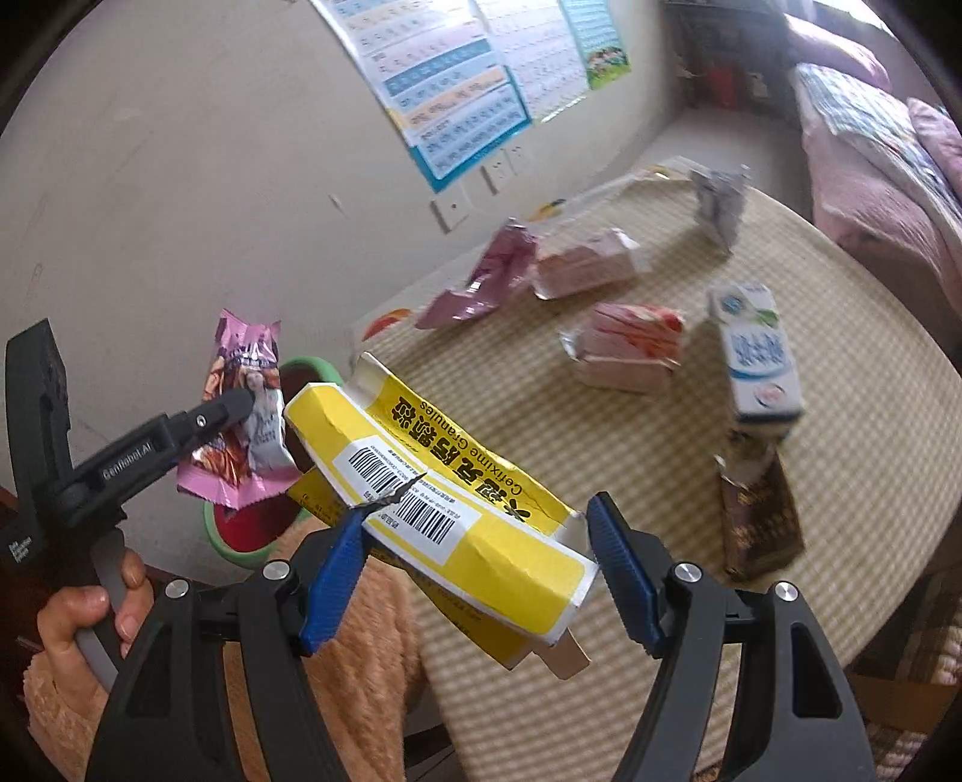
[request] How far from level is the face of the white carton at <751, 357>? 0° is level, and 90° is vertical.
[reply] 1°
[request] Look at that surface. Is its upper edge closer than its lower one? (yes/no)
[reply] no
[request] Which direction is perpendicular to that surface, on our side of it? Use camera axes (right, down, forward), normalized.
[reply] [-0.39, -0.51, -0.77]
